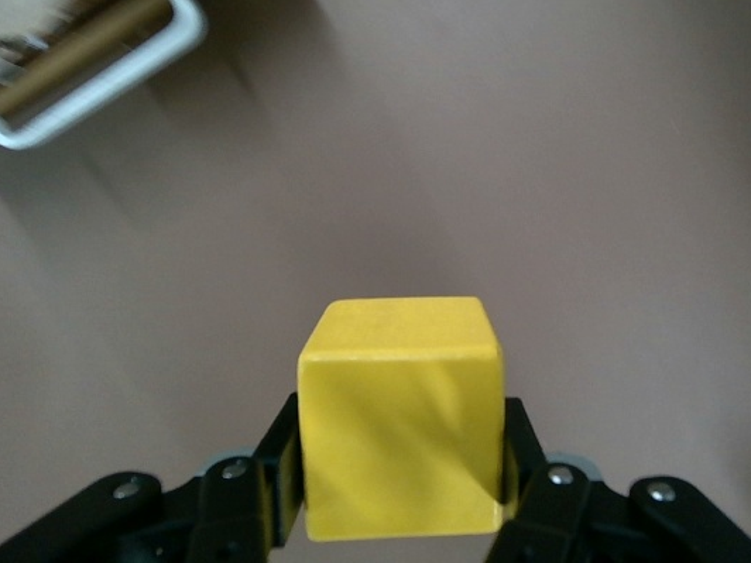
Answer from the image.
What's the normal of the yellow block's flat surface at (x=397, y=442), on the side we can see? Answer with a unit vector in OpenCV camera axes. (-0.03, 0.20, -0.98)
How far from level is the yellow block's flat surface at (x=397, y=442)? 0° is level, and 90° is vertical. 7 deg
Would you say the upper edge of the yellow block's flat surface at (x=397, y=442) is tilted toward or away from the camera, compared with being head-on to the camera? toward the camera
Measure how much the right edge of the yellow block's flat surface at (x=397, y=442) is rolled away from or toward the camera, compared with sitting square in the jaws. away from the camera by 5 deg
